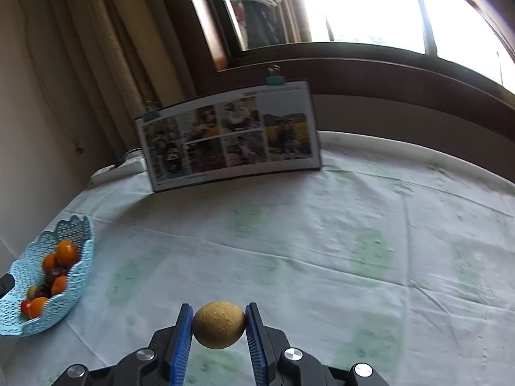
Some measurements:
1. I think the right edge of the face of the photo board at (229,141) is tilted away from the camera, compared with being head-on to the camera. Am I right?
No.
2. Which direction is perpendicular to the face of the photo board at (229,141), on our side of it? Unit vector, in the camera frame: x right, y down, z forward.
x=-0.08, y=0.26, z=-0.96
